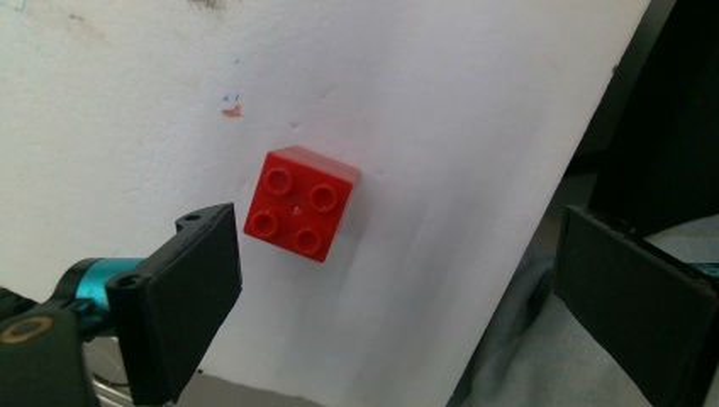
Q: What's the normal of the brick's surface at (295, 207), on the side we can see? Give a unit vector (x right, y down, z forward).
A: x=-0.08, y=0.14, z=-0.99
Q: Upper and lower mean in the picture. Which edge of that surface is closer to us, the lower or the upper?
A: the upper edge
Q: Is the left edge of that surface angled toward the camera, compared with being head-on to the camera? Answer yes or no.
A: no
